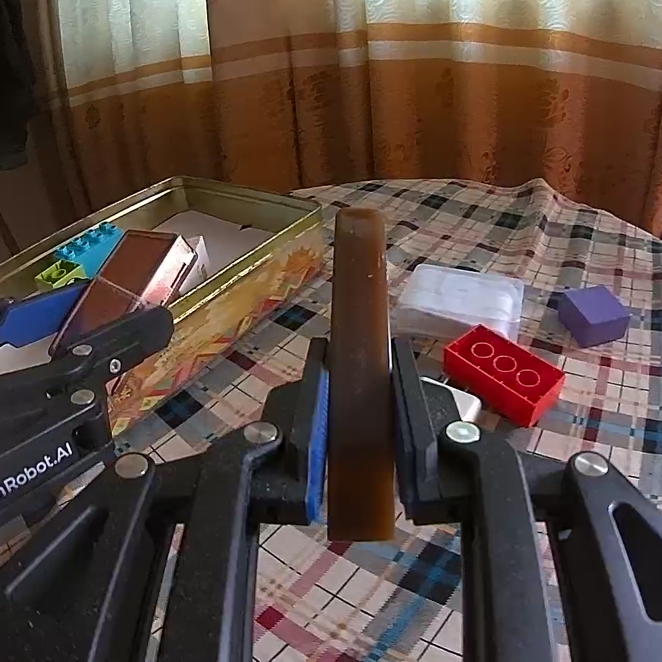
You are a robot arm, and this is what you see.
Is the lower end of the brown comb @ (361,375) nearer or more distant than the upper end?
nearer
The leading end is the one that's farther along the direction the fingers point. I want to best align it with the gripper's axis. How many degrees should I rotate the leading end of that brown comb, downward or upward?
turn it 39 deg down
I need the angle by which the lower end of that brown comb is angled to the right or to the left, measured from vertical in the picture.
0 deg
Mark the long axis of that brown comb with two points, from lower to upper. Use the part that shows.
(361,540) and (360,208)
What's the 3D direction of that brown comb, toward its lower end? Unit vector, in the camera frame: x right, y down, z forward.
x=-0.03, y=0.92, z=-0.40
